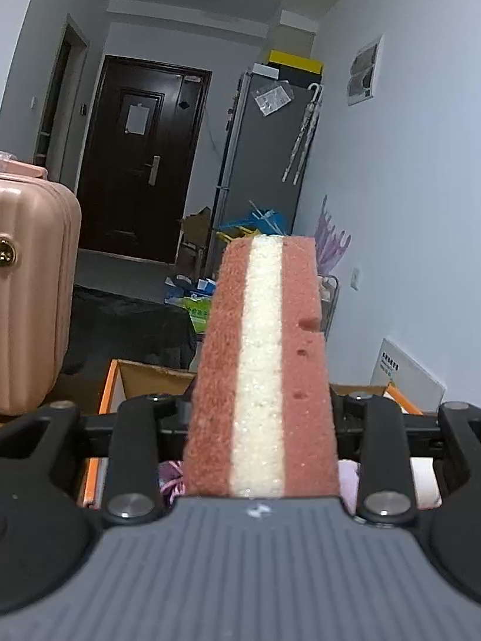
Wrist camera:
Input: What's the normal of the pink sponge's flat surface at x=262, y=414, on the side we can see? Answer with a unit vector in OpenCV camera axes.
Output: (-0.06, -0.82, -0.57)
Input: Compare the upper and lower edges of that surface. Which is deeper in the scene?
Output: Upper
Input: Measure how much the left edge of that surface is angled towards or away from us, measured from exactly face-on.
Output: 3 deg away
